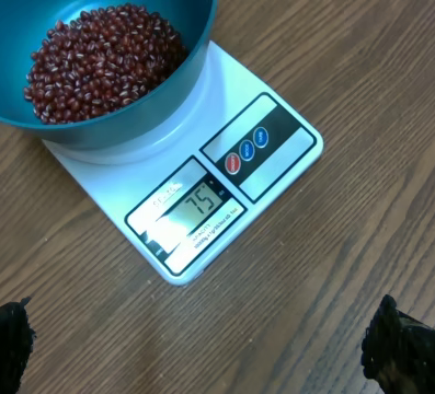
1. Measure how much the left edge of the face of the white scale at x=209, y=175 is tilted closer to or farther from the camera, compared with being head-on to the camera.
0 degrees
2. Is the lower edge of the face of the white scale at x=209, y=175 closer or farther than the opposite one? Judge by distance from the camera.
closer
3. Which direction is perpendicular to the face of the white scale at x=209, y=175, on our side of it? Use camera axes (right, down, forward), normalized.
x=0.01, y=-0.23, z=-0.97
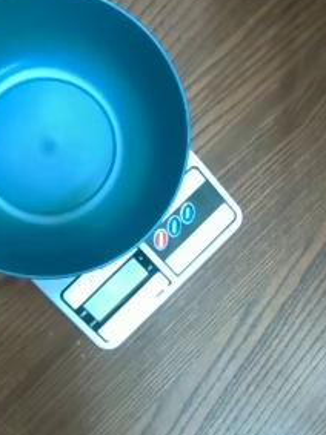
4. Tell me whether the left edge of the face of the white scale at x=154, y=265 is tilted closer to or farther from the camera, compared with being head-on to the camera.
closer
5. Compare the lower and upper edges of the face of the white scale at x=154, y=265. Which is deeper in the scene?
lower
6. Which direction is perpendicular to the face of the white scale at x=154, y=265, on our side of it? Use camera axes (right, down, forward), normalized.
x=0.27, y=0.08, z=-0.96
